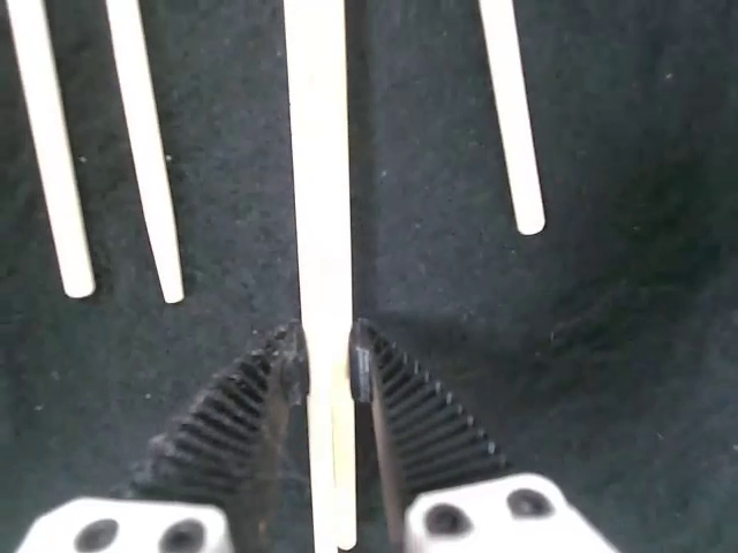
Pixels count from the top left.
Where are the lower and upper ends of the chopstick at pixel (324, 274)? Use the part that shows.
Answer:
(332, 551) and (316, 0)
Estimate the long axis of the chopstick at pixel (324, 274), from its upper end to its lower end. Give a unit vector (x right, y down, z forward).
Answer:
[0.01, 0.97, 0.23]
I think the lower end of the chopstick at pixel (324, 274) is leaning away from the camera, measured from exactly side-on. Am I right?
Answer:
Yes.
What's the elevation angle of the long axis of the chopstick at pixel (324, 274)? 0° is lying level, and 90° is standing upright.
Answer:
5°.
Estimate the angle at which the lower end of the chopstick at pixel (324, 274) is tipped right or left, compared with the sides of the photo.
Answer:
2° right.
